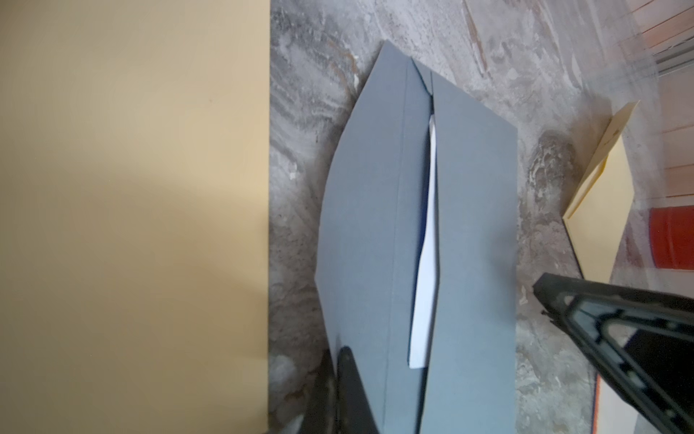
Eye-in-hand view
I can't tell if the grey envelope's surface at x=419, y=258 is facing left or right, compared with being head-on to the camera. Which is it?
Right

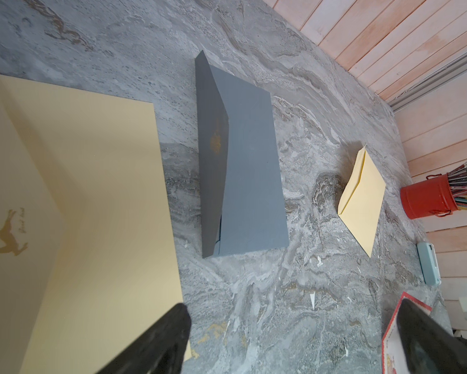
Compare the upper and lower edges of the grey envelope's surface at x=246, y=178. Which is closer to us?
The lower edge

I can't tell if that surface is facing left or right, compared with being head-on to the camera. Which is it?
Right

